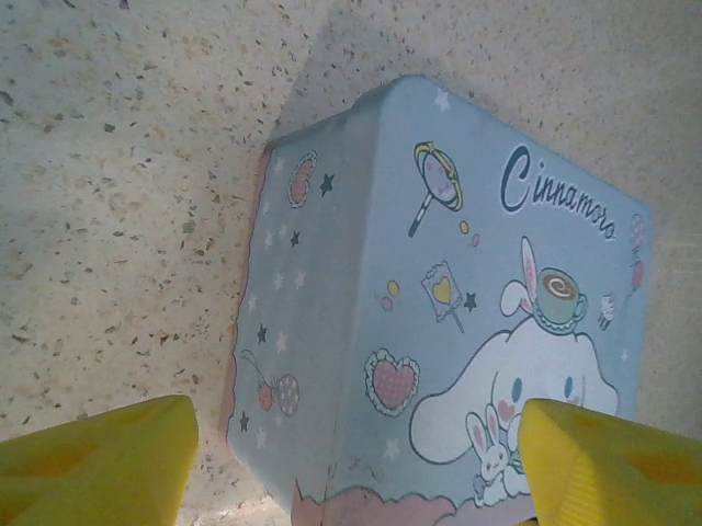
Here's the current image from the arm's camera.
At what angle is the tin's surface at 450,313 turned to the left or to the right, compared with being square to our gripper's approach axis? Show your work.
Normal (right, down, forward): (0.59, 0.05, -0.81)
Fingers: (0.02, -0.46, 0.89)
Result: Right by 40°.
